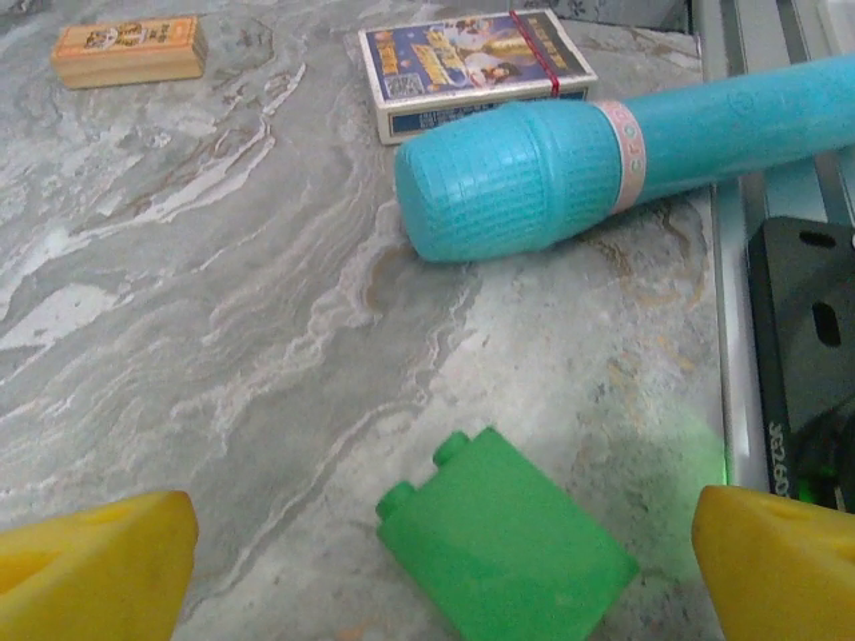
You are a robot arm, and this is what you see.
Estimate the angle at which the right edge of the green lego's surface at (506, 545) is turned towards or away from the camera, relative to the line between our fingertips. towards the camera by 2 deg
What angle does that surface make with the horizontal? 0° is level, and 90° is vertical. 3 deg
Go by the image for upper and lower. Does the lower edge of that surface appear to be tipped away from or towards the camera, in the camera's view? towards the camera
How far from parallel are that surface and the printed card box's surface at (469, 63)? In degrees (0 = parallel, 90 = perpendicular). 2 deg
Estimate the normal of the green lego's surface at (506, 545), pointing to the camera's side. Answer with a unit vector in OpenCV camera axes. x=-0.06, y=-0.54, z=-0.84
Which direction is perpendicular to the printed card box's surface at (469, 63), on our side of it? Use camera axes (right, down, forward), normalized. x=-0.02, y=-0.55, z=-0.84
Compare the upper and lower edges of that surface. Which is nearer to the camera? the lower edge
